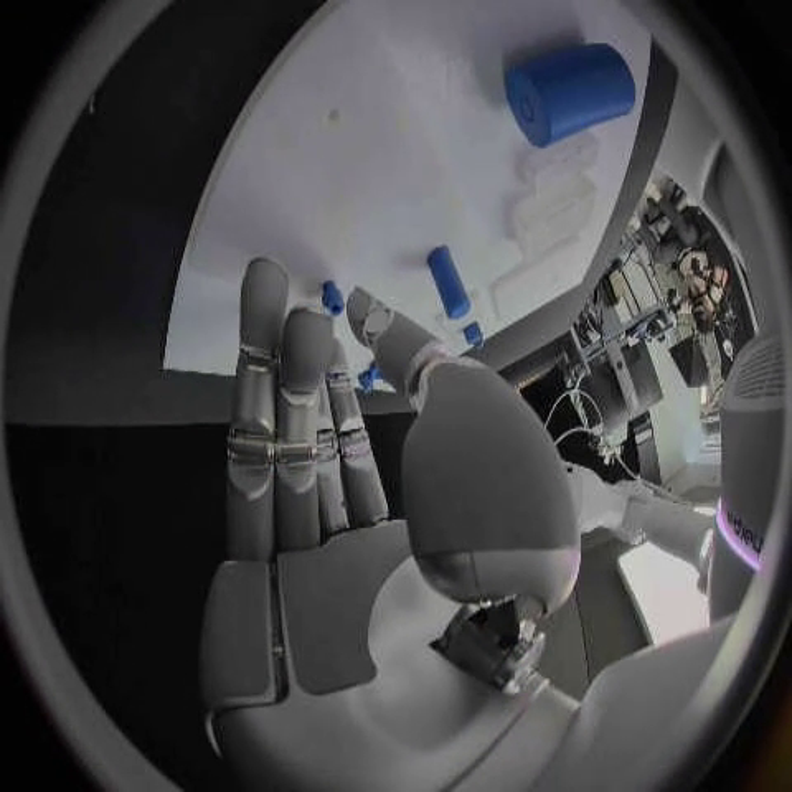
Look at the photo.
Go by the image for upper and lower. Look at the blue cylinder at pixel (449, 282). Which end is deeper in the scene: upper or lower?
upper
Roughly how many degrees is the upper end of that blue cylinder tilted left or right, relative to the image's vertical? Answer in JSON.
{"direction": "left", "degrees": 21}
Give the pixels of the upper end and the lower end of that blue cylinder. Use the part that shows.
(435, 248) and (461, 316)
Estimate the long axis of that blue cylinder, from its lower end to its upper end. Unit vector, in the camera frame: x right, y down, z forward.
(-0.28, -0.94, 0.20)
